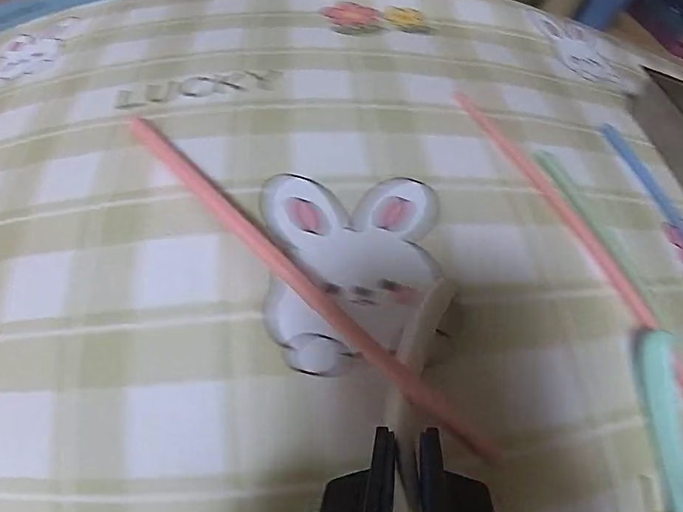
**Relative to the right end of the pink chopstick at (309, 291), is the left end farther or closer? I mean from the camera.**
farther

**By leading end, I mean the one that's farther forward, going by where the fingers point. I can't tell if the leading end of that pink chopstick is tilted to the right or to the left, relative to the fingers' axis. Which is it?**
left

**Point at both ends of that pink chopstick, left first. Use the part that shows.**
(132, 117) and (495, 461)

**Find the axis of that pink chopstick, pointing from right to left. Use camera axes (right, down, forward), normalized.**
[-0.70, -0.61, 0.37]

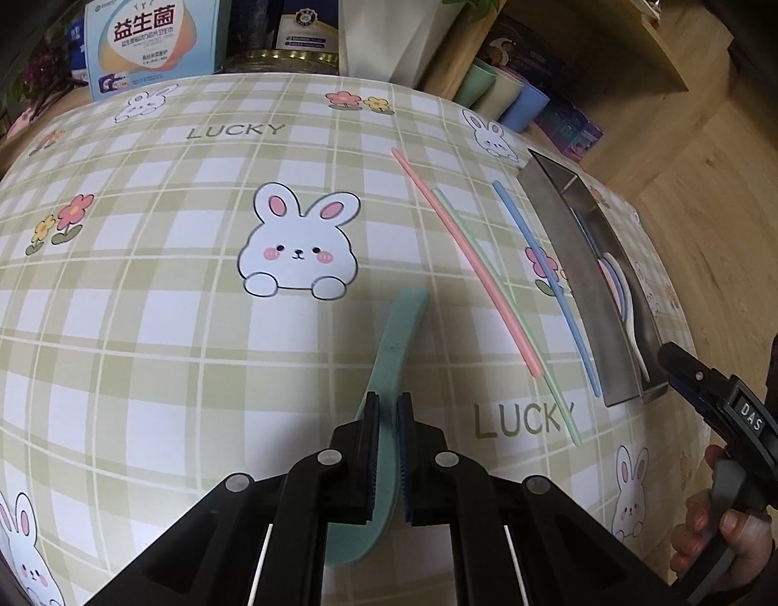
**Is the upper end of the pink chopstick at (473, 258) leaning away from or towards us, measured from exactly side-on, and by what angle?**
21 degrees away

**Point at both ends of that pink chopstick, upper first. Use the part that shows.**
(392, 148) and (540, 377)

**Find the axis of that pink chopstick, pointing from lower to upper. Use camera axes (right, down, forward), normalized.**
[-0.44, -0.84, 0.31]

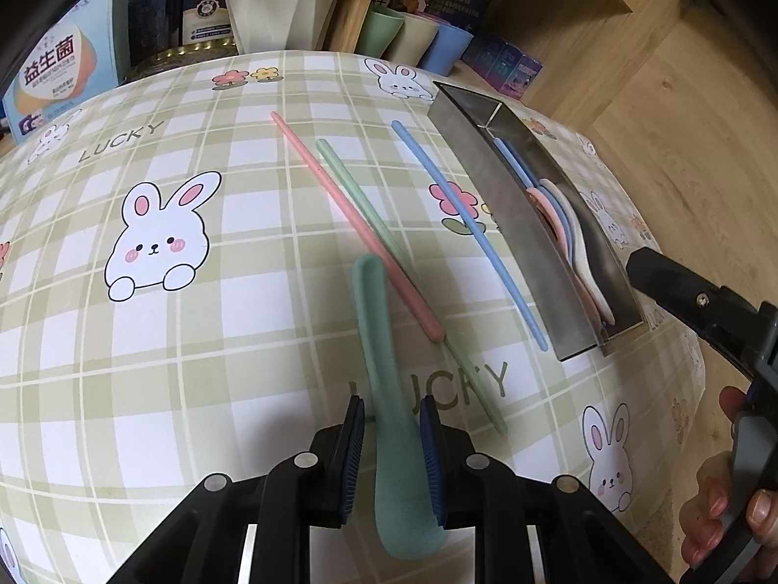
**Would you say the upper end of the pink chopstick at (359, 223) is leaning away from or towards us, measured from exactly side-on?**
away

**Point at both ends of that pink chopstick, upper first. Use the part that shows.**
(272, 112) and (443, 340)

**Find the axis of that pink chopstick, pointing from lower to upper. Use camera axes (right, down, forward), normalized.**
[-0.55, -0.80, 0.25]

